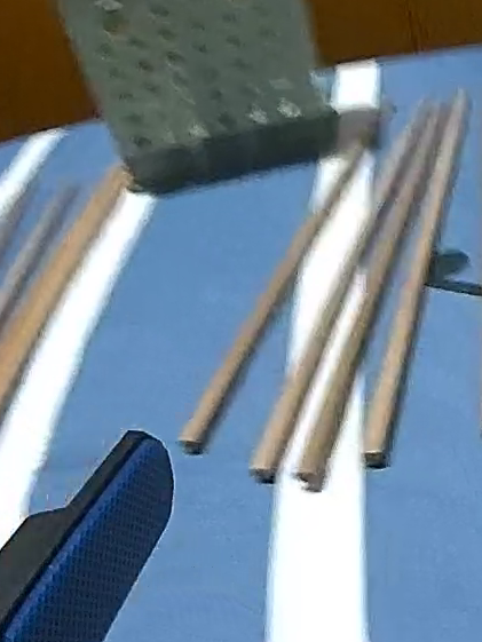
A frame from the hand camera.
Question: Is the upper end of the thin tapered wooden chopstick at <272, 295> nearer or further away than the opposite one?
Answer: further away

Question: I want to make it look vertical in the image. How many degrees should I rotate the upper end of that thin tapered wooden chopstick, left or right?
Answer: turn it 30 deg left

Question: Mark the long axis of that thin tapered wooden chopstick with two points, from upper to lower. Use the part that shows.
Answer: <364, 142> and <185, 450>

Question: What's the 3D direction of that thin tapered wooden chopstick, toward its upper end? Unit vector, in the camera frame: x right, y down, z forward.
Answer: (0.41, -0.67, 0.63)

